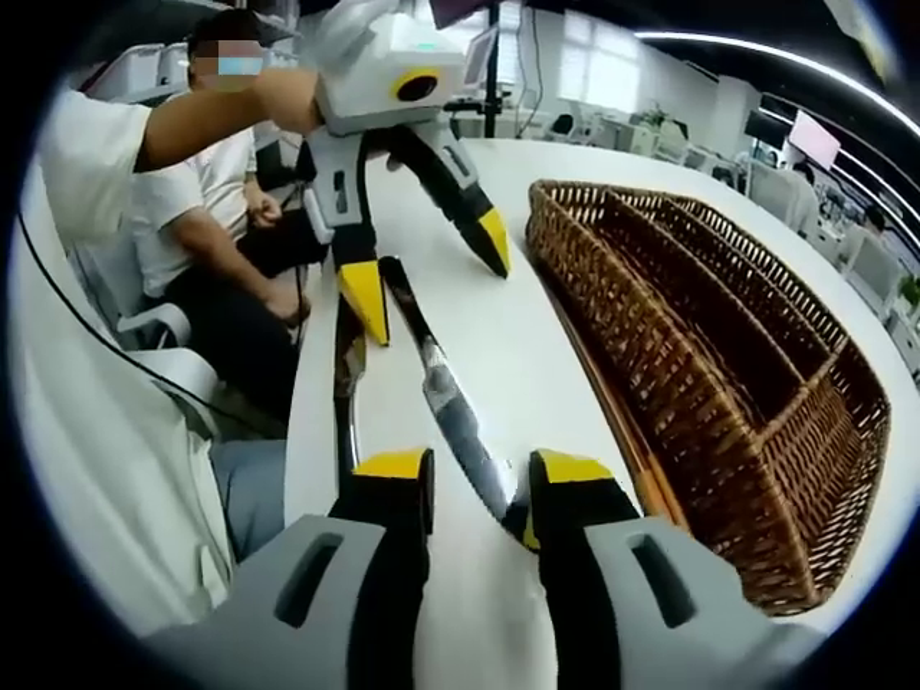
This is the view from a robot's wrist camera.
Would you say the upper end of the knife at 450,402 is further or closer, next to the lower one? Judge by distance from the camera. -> further
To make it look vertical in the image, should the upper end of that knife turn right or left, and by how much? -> turn it 26 deg right
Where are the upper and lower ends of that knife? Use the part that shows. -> 387,256 and 523,542
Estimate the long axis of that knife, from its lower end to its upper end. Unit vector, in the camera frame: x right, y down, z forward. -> [-0.38, -0.69, 0.62]
